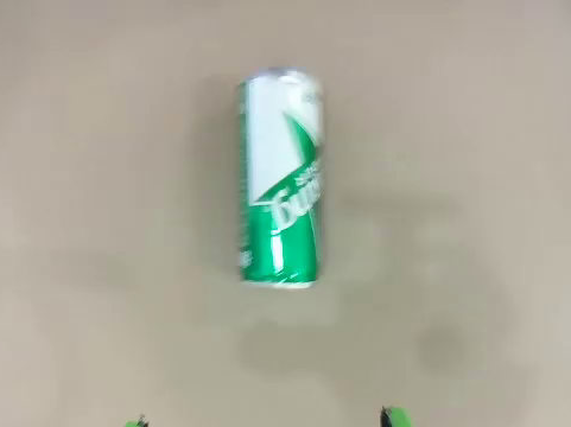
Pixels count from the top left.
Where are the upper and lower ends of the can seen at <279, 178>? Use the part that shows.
<276, 69> and <281, 287>
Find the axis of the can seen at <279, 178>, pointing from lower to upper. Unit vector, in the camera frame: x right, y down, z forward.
(-0.02, -1.00, 0.05)
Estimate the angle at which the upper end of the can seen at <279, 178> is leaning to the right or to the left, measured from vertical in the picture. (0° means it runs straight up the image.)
1 deg to the left
